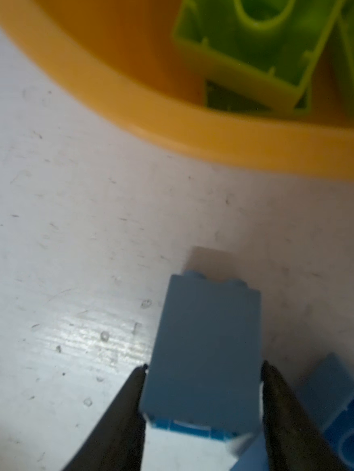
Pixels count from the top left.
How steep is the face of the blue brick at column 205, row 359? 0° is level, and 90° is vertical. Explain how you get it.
Normal (right, down, forward): [0.12, -0.56, -0.82]
Up: [-0.14, 0.17, -0.98]
Result: 46°.
